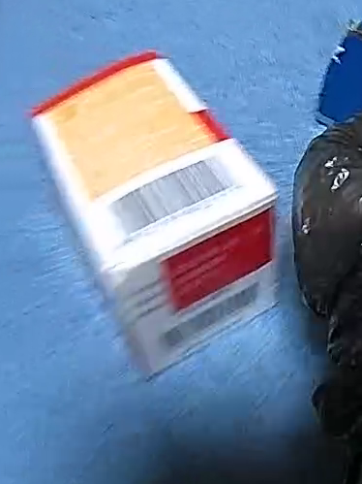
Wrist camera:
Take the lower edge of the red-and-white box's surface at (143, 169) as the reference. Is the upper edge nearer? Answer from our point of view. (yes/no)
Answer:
No
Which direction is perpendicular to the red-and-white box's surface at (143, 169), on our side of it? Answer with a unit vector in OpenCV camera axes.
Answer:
[-0.19, -0.62, -0.76]
